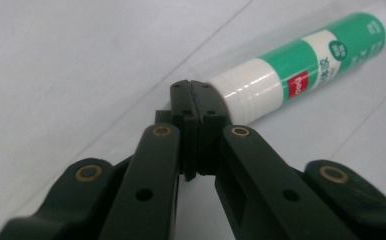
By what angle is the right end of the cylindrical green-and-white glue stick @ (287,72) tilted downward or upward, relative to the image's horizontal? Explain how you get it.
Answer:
Ends: right (382,24); left (221,106)
Result: 27° up
